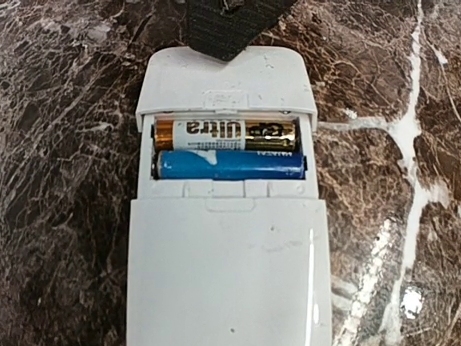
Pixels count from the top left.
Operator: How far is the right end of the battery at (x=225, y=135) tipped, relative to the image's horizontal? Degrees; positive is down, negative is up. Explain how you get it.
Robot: Ends: right (x=297, y=135); left (x=154, y=137)
Result: -1
